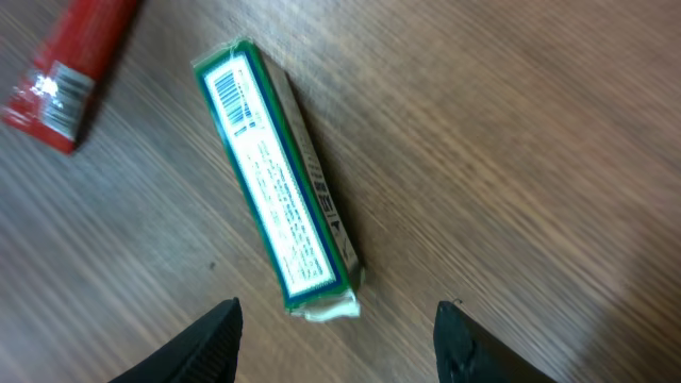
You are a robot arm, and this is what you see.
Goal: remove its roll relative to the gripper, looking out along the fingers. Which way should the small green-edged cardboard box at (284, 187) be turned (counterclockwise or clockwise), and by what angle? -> turn it 25 degrees clockwise
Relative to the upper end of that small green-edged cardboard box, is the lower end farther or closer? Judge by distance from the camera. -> closer
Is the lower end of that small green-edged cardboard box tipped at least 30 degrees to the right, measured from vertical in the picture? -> no
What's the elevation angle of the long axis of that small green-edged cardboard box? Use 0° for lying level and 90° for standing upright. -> 1 degree
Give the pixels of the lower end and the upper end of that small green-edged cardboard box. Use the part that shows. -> (338, 324) and (228, 44)
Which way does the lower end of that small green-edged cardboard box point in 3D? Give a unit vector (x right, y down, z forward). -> [0.38, 0.92, -0.07]
